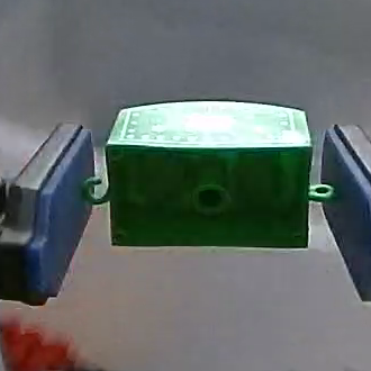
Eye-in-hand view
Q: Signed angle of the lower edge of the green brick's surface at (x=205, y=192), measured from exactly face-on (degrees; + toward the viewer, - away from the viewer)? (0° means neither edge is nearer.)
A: -27
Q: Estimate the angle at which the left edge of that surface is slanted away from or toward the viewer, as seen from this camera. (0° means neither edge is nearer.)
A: away by 3 degrees
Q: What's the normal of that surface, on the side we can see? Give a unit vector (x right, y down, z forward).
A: x=-0.08, y=0.44, z=-0.89
